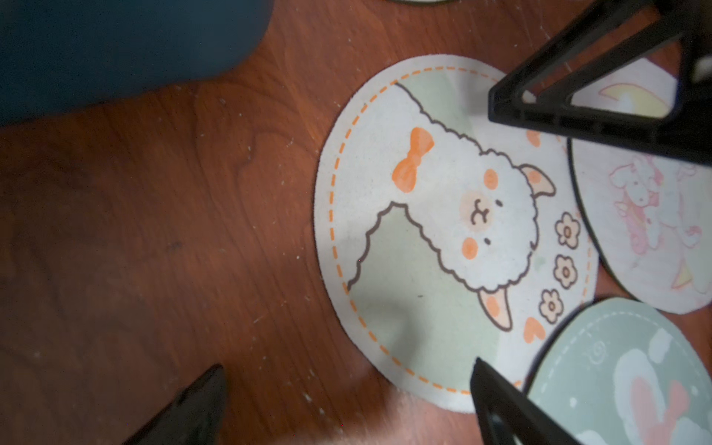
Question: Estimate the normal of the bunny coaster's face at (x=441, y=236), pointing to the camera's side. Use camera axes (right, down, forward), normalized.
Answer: x=0.27, y=-0.15, z=-0.95

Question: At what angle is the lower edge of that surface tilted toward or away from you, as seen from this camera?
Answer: 7° toward.

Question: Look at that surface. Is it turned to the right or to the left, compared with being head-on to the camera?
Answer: Right.

